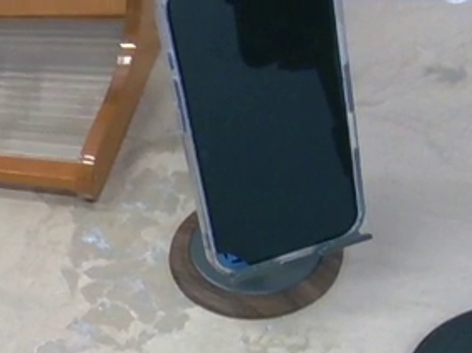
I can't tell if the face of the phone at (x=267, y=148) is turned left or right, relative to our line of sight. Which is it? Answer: Right.
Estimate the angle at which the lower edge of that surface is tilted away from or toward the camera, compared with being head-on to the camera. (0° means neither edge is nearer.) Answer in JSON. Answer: {"direction": "away", "degrees": 8}
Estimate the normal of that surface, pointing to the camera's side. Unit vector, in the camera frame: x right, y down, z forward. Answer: (0.34, 0.16, -0.93)
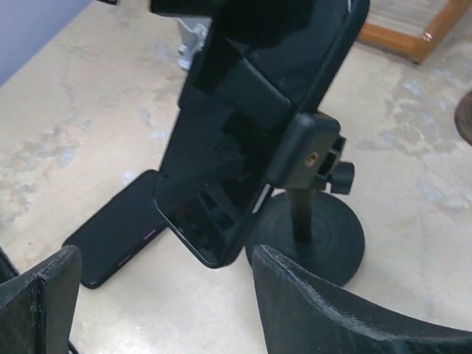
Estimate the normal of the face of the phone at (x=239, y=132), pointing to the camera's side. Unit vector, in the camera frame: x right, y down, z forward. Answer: (-0.61, -0.01, -0.79)
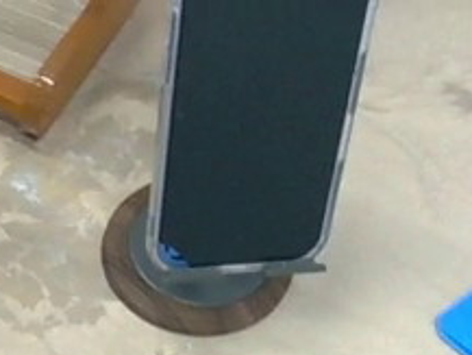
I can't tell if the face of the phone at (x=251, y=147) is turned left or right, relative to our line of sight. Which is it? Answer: Right.
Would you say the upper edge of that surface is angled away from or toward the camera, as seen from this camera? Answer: Toward.
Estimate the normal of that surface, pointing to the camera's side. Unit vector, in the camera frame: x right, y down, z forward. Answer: (0.29, 0.26, -0.92)
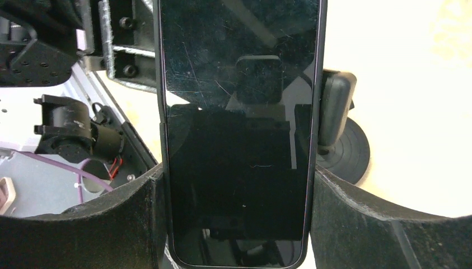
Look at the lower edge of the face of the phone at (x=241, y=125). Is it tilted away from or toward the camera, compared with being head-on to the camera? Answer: Away.
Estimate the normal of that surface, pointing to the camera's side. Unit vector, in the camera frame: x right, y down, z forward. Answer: (-0.05, 0.23, -0.97)
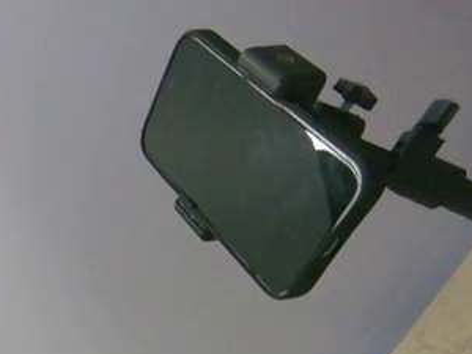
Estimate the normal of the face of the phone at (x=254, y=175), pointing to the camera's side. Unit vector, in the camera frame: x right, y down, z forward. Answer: (-0.76, 0.02, -0.65)
